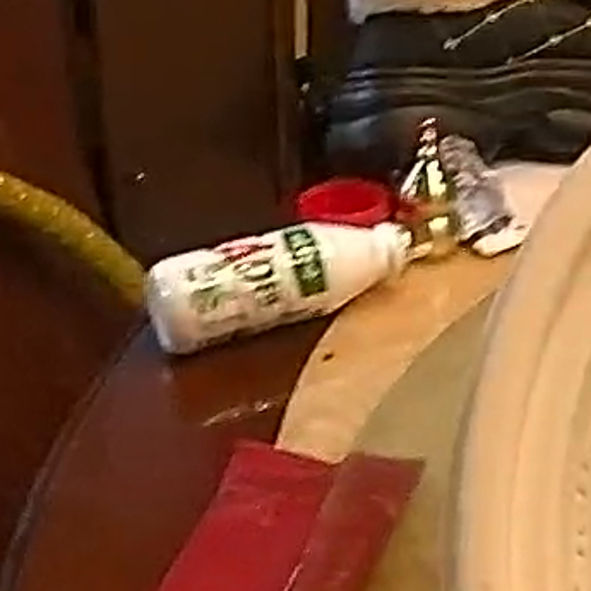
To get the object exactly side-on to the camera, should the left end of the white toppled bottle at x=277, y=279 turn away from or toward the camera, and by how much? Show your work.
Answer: Ends: left x=147, y=313; right x=408, y=248
Axis, right to left (right, down, forward): [-0.91, 0.22, -0.35]
Result: turn it away from the camera by 20°
